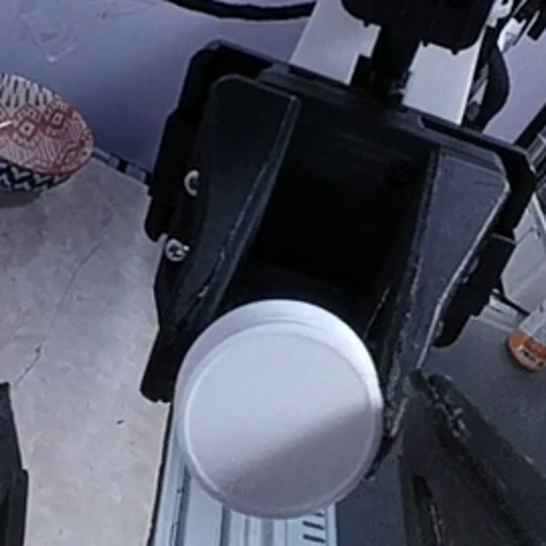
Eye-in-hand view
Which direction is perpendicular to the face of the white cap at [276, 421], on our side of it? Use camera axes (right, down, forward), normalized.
x=-0.06, y=0.00, z=-1.00

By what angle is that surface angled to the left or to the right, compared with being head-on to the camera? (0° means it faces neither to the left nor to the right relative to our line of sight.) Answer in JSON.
{"direction": "left", "degrees": 3}

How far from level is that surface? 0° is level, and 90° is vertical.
59°

